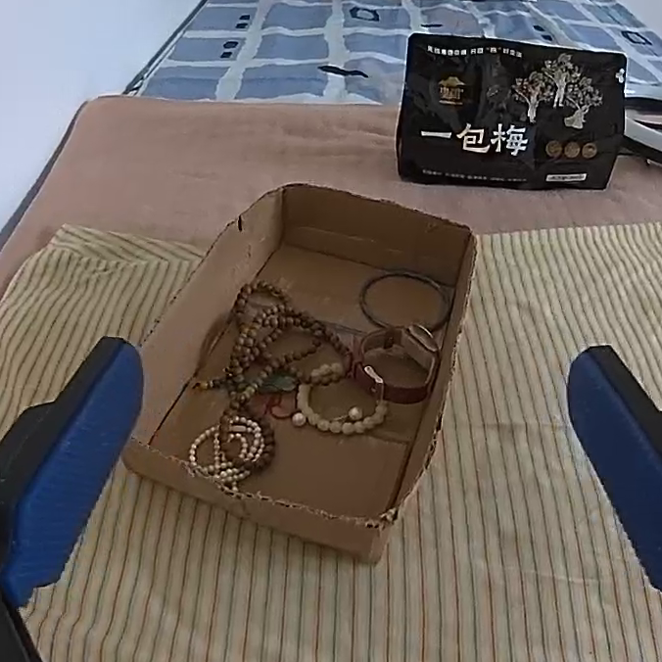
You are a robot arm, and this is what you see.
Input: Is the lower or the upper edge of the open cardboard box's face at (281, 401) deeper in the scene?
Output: Upper
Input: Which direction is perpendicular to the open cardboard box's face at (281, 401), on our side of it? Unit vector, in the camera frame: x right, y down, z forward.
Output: x=0.05, y=-0.67, z=-0.74
